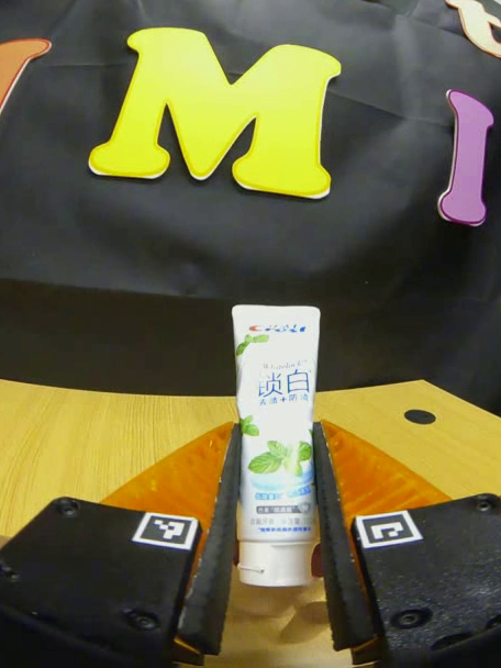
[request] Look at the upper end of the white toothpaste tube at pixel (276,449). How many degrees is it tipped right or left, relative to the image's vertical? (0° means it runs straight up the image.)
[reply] Right by 1°.
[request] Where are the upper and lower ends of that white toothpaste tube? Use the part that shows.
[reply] (278,305) and (274,587)
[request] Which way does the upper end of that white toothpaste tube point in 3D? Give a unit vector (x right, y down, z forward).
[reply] [0.05, -0.89, 0.46]
